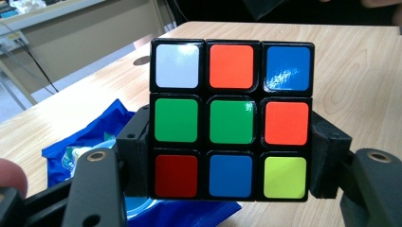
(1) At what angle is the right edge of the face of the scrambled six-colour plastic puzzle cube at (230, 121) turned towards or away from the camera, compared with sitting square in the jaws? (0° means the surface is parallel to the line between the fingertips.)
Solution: 2 degrees towards
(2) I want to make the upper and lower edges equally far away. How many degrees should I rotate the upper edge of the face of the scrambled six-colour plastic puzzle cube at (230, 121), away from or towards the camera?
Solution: turn it 4 degrees away from the camera
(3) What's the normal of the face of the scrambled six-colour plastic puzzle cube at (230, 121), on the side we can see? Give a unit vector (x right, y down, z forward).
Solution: [-0.04, 0.03, -1.00]
